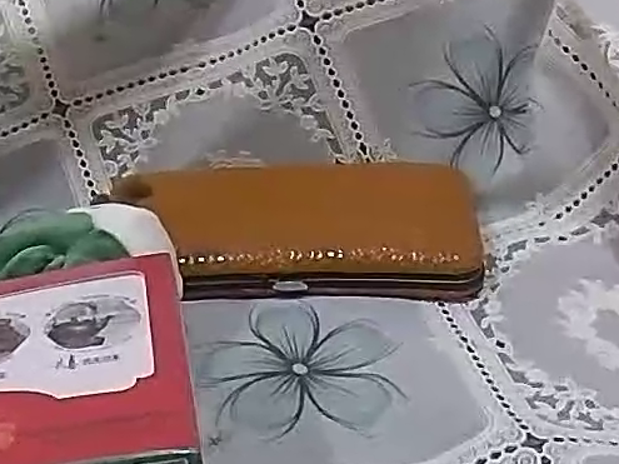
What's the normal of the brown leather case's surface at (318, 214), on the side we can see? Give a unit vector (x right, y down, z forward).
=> [-0.08, -0.78, -0.61]
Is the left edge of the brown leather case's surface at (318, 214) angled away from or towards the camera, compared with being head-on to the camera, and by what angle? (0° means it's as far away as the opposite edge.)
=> 7 degrees away
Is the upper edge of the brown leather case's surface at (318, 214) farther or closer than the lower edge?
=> farther
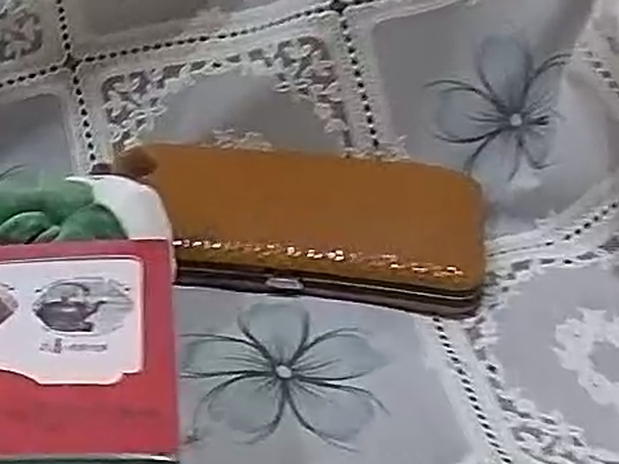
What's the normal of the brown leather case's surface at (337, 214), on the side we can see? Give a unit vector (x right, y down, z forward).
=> [0.03, -0.78, -0.63]
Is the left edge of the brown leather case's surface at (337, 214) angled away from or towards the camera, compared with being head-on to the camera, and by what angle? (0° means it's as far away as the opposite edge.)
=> 4 degrees towards
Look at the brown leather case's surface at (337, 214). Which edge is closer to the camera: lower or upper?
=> lower
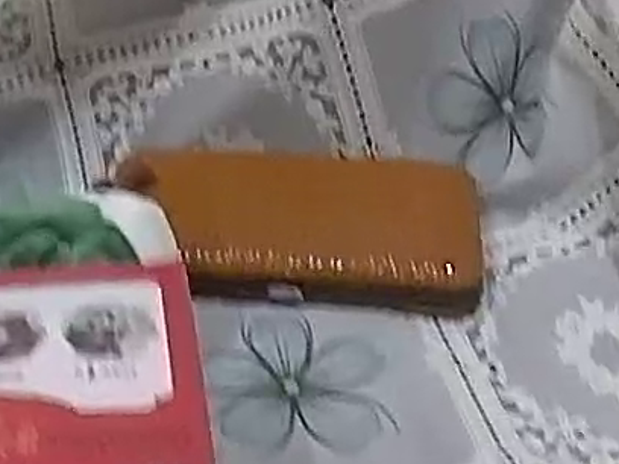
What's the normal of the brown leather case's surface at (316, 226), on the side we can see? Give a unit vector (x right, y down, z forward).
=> [0.01, -0.76, -0.65]
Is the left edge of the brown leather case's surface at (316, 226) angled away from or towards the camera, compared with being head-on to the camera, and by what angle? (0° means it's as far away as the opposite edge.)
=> 1 degree towards
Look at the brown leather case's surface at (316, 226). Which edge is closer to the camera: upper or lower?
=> lower
